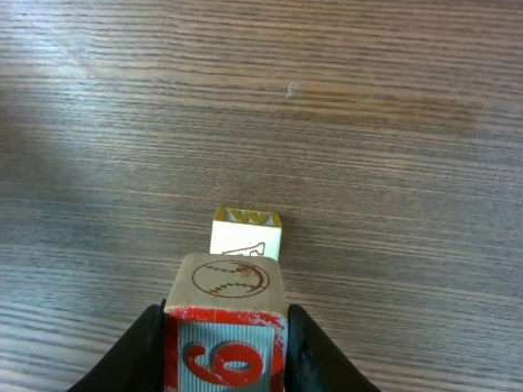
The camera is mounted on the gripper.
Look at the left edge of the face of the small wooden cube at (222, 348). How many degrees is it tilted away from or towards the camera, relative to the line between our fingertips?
4° away
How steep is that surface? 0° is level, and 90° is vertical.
2°
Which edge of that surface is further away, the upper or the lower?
lower
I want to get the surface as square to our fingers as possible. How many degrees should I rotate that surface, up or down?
turn it 17° down
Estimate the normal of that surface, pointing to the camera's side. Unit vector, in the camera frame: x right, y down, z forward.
(0.02, 0.15, -0.99)
